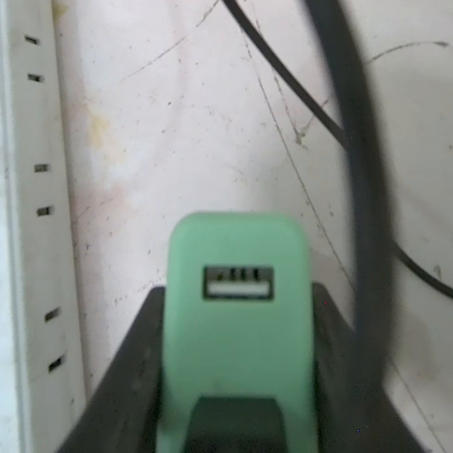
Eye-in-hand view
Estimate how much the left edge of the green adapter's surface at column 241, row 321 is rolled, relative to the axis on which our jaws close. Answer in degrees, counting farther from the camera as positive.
-1
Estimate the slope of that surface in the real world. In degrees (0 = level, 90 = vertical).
17 deg
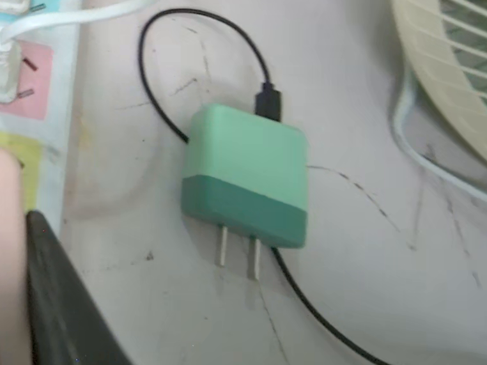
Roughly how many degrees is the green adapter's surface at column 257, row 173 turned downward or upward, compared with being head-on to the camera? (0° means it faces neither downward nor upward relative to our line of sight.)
10 deg upward
